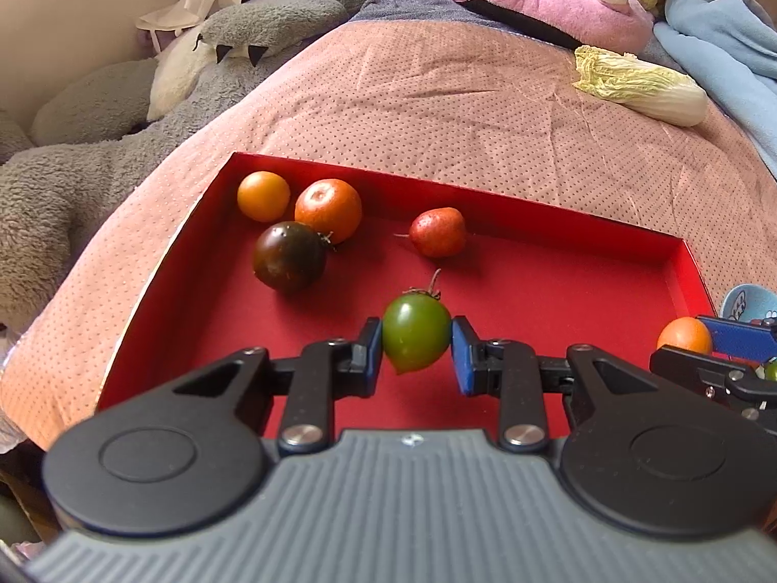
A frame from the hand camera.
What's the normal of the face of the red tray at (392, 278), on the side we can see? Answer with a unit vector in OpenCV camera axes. [0.12, -0.51, -0.85]
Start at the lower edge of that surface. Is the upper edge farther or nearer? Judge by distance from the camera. Farther
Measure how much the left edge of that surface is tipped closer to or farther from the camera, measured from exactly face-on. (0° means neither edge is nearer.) Closer by 9 deg
